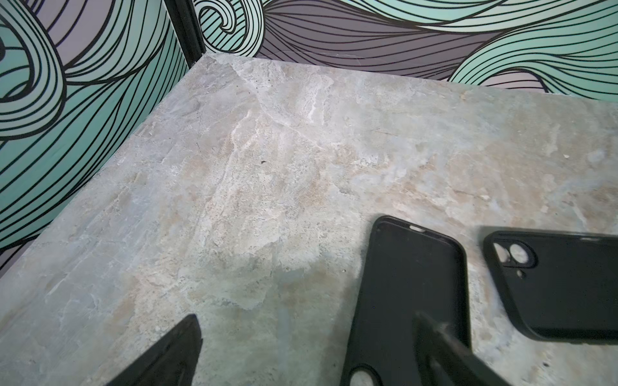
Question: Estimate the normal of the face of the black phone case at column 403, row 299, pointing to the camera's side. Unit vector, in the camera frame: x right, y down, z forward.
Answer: (0.06, -0.59, -0.80)

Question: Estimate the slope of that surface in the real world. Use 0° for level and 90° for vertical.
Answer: 1°

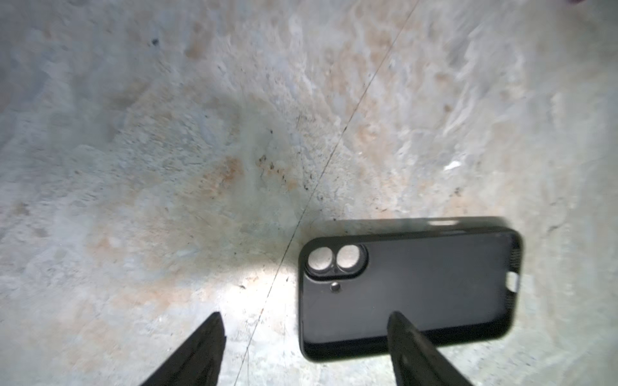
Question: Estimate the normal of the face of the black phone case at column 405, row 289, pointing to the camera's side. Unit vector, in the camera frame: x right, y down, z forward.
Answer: (0.15, 0.11, -0.98)

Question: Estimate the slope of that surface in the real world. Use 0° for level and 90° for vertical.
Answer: 0°

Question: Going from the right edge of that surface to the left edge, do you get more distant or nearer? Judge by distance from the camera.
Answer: nearer

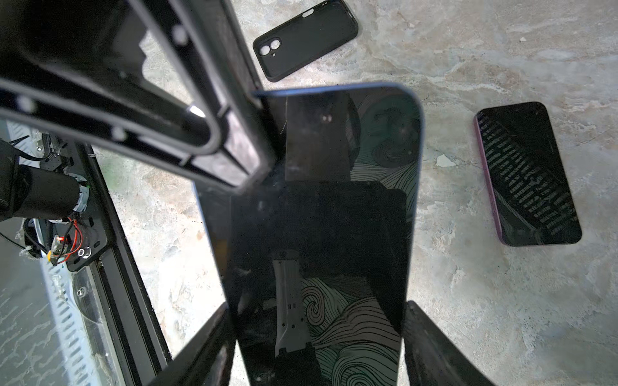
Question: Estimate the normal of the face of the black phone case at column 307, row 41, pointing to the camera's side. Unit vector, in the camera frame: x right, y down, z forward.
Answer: (-0.21, -0.21, -0.96)

